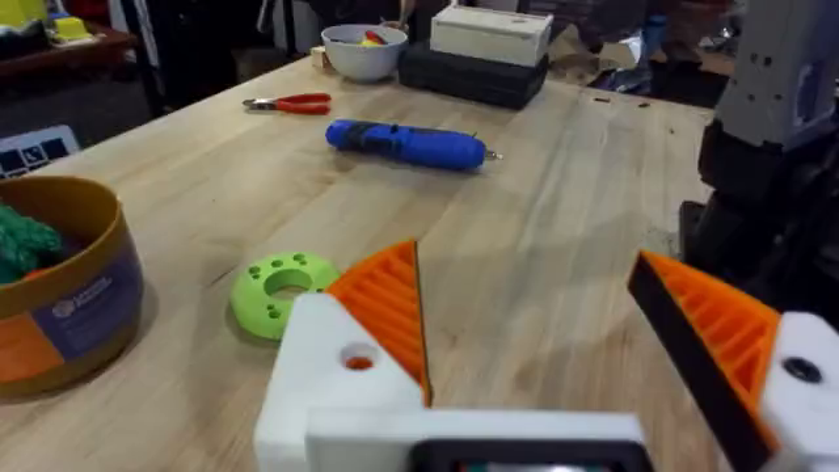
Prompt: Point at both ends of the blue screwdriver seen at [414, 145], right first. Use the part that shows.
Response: [499, 159] and [327, 130]

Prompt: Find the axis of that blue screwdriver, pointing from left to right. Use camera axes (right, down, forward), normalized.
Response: (0.95, 0.20, -0.22)

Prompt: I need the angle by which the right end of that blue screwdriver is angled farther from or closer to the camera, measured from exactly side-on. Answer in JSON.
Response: {"direction": "closer", "degrees": 16}

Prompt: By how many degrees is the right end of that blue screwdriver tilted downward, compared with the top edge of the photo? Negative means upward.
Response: 9

